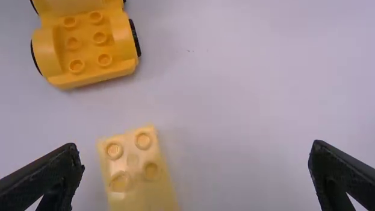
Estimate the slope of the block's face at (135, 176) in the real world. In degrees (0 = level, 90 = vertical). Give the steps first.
Normal (right, down, forward): [0.19, -0.24, -0.95]
Up: [0.11, -0.27, -0.96]
Result: 5 deg

